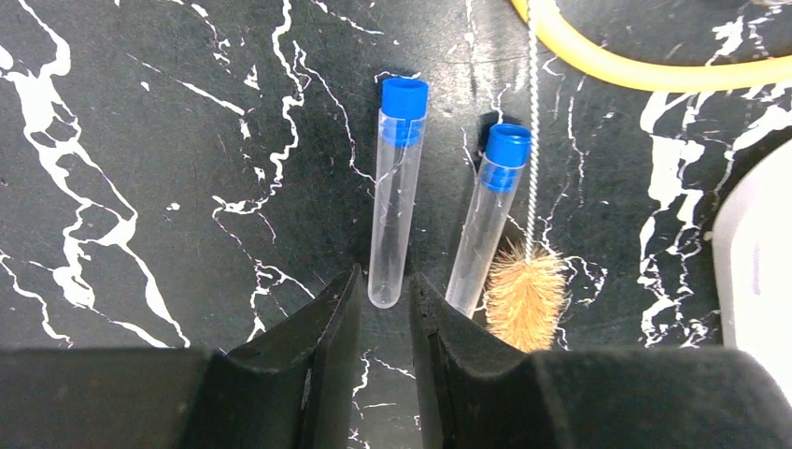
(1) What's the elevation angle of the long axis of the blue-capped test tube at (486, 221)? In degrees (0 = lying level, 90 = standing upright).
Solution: 2°
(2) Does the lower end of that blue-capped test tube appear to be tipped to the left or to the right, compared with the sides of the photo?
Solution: left
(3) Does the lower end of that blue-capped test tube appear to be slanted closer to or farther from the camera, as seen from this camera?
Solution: farther
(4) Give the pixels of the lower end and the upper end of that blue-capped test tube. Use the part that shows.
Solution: (457, 312) and (516, 125)
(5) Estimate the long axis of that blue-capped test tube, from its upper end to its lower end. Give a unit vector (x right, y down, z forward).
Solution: x=-0.12, y=0.80, z=0.59
